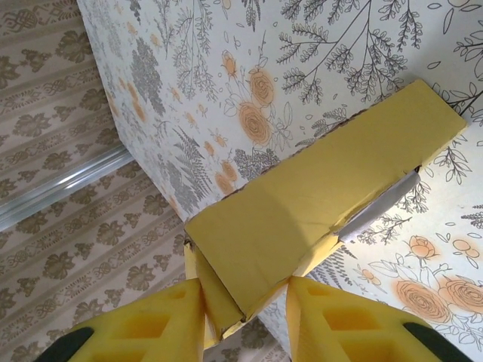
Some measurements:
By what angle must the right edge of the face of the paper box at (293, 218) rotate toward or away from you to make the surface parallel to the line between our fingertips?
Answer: Turn it 10° toward me.
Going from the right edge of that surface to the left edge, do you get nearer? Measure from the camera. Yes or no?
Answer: Yes.
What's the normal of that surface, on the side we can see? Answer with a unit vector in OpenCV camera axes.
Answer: x=0.15, y=-0.41, z=-0.90
